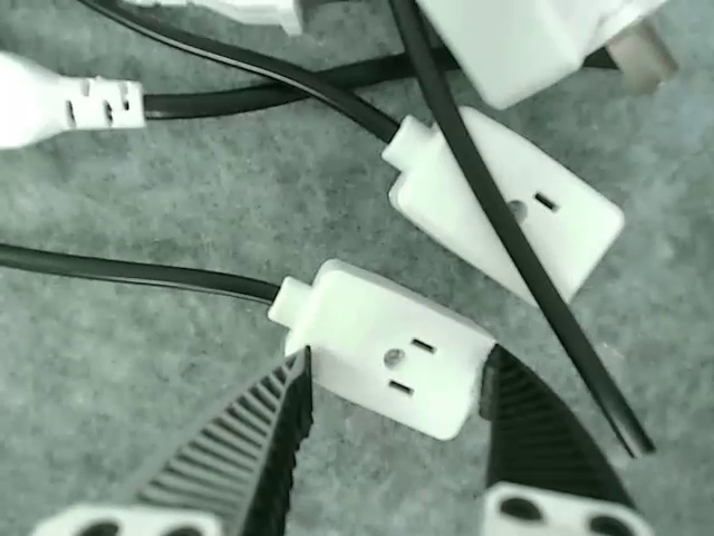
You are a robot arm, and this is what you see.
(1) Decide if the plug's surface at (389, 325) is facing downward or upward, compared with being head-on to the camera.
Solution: downward
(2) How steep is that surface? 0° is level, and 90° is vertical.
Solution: 11°
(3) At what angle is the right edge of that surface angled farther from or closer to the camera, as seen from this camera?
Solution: 5° farther from the camera
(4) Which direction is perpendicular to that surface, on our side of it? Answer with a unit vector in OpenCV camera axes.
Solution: x=0.02, y=0.18, z=-0.98
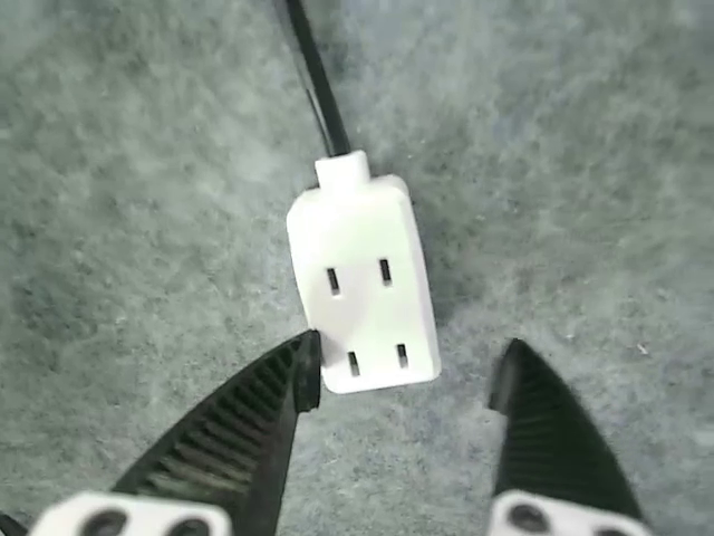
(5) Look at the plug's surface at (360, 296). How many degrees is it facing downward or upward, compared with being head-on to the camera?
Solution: 28° downward
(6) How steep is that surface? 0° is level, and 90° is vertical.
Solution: 4°
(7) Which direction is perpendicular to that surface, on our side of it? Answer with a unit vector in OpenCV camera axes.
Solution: x=-0.10, y=0.42, z=-0.90
